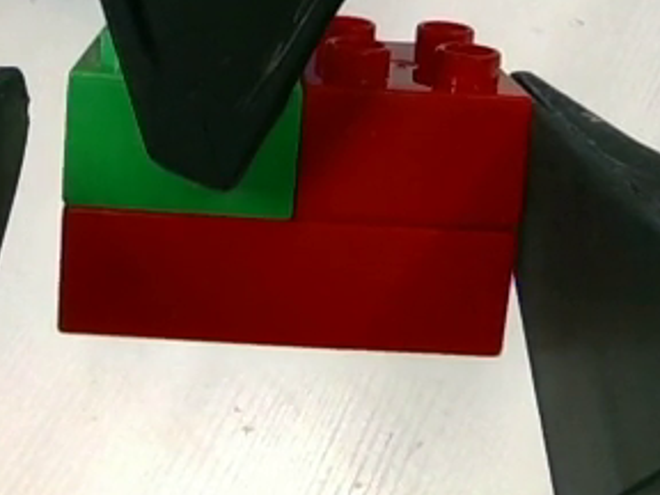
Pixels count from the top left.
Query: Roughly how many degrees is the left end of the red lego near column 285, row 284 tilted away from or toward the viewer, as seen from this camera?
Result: Toward by 3°.
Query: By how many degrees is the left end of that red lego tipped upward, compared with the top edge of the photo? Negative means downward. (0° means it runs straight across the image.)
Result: 4
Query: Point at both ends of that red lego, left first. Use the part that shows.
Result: column 57, row 269 and column 515, row 297
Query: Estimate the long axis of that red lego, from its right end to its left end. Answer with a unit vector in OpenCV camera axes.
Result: [-0.99, -0.05, -0.09]
